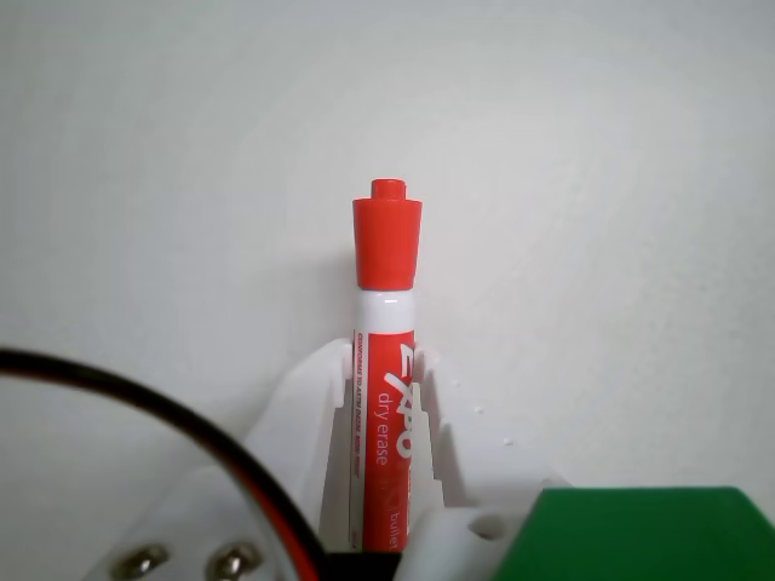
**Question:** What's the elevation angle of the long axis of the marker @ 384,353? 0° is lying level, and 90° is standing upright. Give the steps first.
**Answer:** Ends: lower 381,550; upper 386,179
Axis, upper to lower (right, down, forward): x=-0.01, y=1.00, z=0.09
Up: x=-0.03, y=-0.04, z=-1.00
Result: 7 deg

